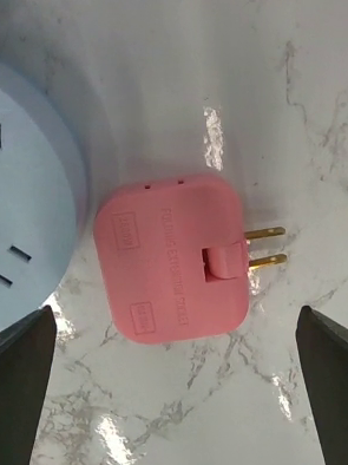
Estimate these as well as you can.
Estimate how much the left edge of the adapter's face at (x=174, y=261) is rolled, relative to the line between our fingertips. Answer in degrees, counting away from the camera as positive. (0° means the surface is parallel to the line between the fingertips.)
-2

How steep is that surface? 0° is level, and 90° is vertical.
1 degree

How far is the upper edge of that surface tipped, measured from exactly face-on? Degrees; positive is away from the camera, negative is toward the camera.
-25

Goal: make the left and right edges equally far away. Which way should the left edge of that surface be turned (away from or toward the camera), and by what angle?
turn it 1 degree away from the camera

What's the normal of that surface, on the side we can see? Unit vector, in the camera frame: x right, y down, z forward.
[0.02, 0.36, -0.93]

